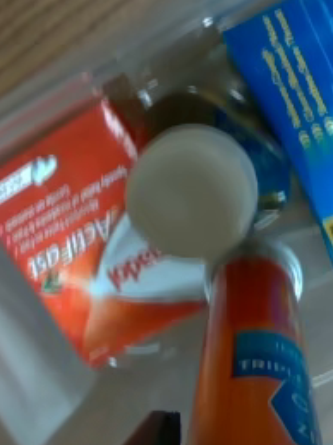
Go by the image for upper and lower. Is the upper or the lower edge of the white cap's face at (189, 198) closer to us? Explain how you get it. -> Normal (right, down, forward): (-0.17, 0.29, -0.94)
Result: Upper.
